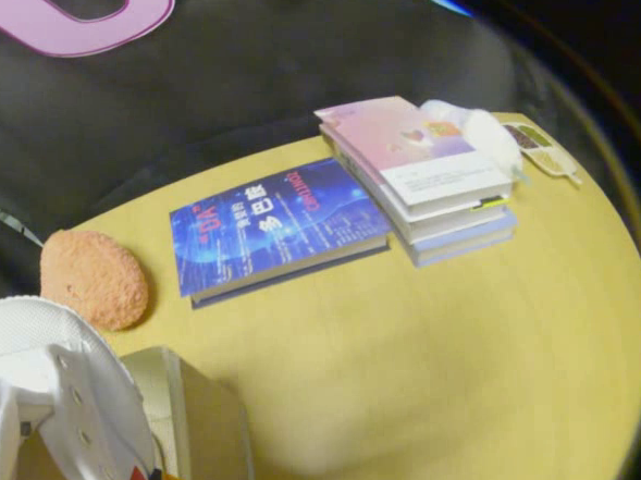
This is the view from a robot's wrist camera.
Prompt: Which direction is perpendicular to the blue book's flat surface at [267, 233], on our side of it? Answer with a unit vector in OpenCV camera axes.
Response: (-0.10, -0.63, -0.77)

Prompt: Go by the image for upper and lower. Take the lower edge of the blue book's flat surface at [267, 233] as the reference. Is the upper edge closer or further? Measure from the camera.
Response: further

